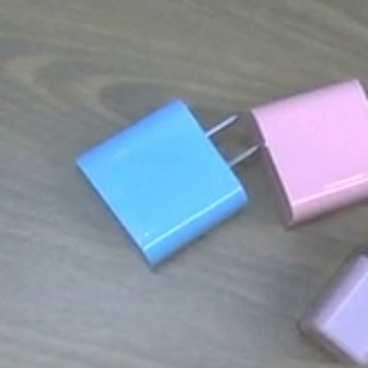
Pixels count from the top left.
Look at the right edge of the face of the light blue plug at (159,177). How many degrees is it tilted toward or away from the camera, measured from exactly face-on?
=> Away by 2 degrees.
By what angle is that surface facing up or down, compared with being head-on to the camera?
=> Up by 12 degrees.
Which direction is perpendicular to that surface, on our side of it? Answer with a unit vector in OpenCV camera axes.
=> (0.05, -0.20, -0.98)
